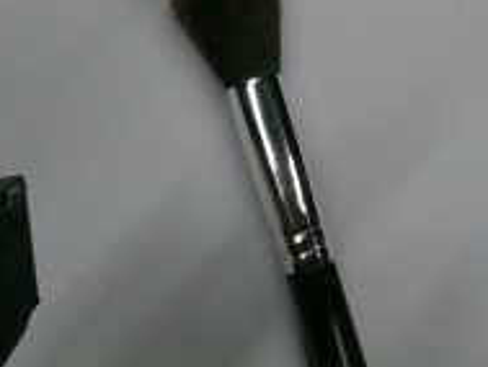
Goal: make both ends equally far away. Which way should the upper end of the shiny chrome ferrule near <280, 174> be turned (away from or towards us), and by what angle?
Turn it 6 degrees towards us.
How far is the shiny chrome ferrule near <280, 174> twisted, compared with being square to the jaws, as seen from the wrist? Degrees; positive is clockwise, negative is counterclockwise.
-18
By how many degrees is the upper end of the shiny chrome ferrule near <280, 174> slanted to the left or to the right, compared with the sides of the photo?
17 degrees left.
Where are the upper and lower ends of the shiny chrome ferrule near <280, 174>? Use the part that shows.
<252, 78> and <309, 270>
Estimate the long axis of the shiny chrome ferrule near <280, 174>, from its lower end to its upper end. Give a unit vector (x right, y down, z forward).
[-0.28, -0.96, 0.10]
